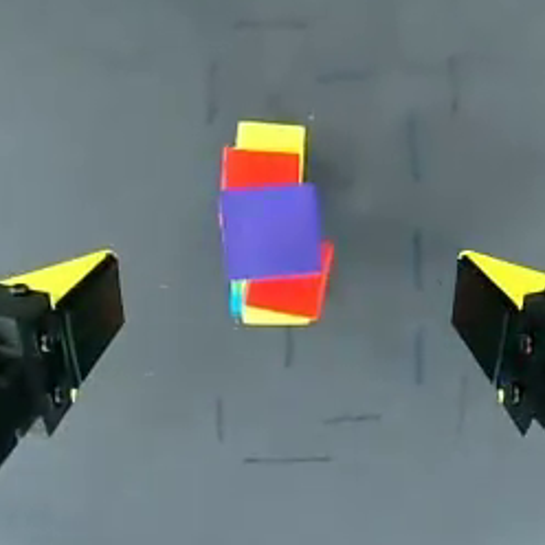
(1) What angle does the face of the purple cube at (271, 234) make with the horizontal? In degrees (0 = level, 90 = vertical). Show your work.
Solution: Normal (right, down, forward): (0.01, 0.11, -0.99)
Up: (-0.06, 0.12, -0.99)
Result: 4 degrees.
